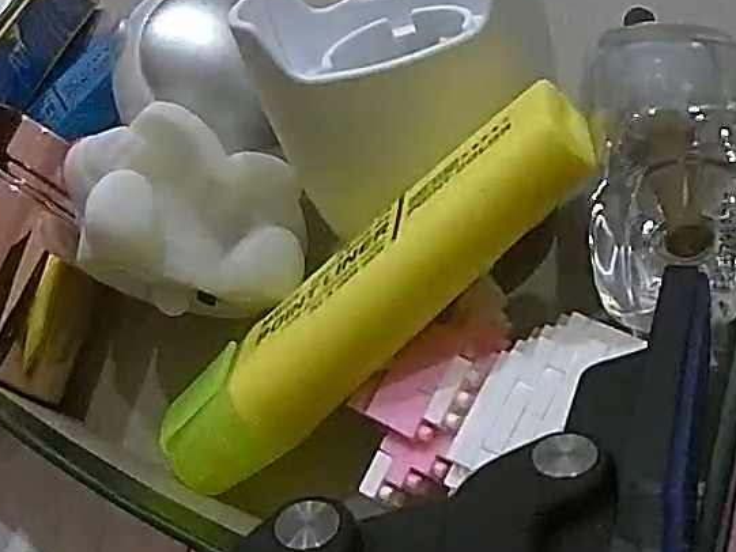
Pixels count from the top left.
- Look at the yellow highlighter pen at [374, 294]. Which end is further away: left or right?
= the left end
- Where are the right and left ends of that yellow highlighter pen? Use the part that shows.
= [580, 109] and [179, 480]
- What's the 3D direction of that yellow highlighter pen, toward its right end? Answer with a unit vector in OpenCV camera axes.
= [0.65, -0.60, -0.46]
